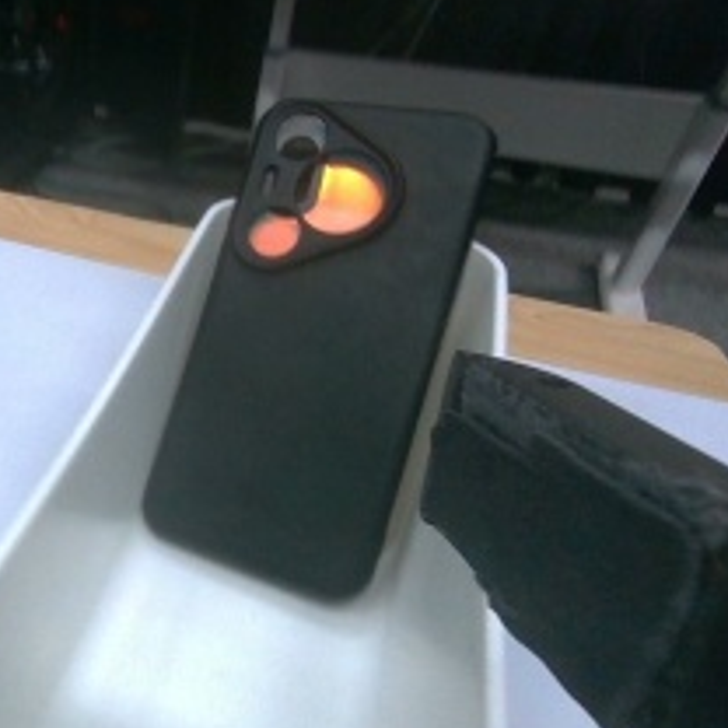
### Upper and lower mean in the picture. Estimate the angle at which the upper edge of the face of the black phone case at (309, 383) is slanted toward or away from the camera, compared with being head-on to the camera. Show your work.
Normal (right, down, forward): [0.03, -0.13, -0.99]
Result: 6 deg away from the camera.

